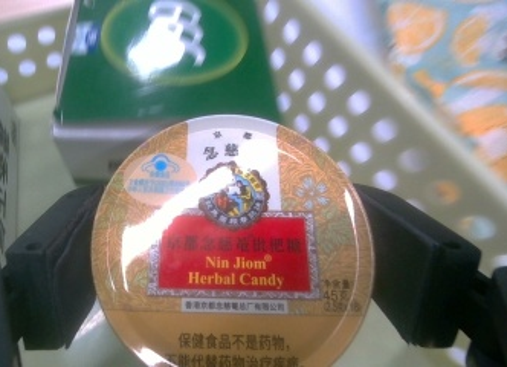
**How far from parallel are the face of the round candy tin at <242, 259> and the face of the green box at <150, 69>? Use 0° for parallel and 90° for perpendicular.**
12°.

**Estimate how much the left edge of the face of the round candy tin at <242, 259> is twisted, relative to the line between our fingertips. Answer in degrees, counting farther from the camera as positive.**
0

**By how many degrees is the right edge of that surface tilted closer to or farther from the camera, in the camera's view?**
Farther by 8°.

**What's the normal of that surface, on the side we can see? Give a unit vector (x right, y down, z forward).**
x=0.17, y=-0.27, z=-0.95

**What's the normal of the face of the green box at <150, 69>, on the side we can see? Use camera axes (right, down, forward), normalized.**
x=0.23, y=-0.46, z=-0.86

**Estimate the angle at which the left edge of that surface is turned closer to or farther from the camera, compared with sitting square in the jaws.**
Closer by 4°.

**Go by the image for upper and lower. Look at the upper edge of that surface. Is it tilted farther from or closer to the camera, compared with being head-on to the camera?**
Farther.

